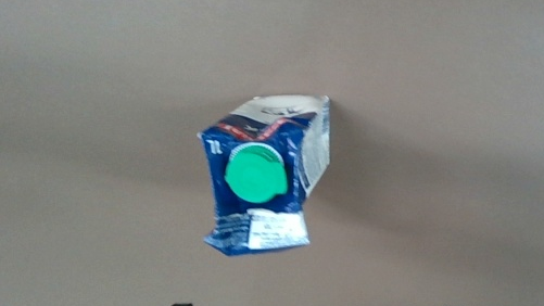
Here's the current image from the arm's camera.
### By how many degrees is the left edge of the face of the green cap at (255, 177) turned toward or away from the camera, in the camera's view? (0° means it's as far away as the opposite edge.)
16 degrees away

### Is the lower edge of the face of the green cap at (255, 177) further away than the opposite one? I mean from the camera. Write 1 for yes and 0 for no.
1

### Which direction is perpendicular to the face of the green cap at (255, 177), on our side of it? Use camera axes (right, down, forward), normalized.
(-0.23, 0.28, -0.93)

